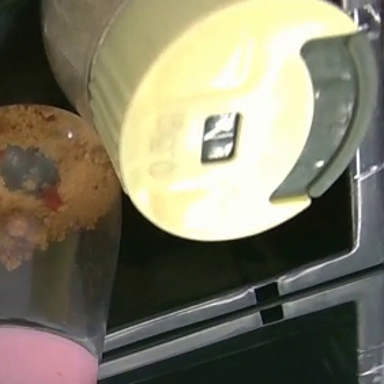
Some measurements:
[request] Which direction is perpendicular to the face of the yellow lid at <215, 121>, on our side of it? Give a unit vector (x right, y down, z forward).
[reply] (0.29, 0.43, -0.86)
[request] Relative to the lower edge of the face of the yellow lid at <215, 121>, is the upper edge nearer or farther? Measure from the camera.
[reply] nearer
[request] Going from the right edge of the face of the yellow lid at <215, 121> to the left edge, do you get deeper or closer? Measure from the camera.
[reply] closer
